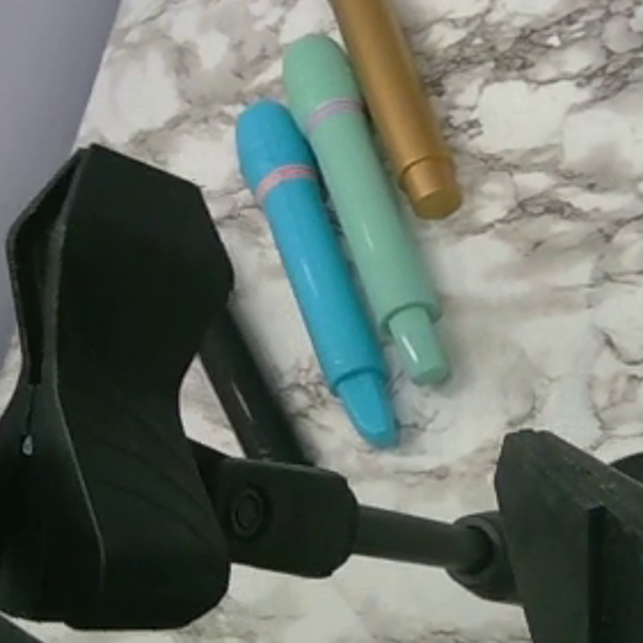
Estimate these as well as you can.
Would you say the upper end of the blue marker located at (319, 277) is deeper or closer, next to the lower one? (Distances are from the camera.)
Deeper.
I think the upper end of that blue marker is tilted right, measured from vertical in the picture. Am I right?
No.
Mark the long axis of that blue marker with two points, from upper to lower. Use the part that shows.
(255, 103) and (382, 448)
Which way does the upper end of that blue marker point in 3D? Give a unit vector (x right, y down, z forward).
(-0.29, -0.81, 0.51)
